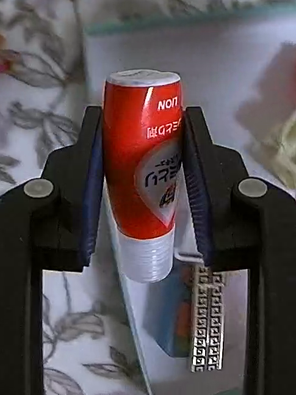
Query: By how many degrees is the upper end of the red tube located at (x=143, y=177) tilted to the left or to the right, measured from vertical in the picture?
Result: 0 degrees
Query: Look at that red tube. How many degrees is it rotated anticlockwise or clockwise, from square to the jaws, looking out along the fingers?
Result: 1 degree anticlockwise
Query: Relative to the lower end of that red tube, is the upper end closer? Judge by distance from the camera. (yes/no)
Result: yes
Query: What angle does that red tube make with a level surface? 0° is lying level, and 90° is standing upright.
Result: 39 degrees
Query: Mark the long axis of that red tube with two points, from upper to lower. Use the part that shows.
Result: (x=143, y=69) and (x=143, y=284)
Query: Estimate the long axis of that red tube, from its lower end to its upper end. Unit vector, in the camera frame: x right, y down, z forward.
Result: (0.01, -0.80, -0.60)
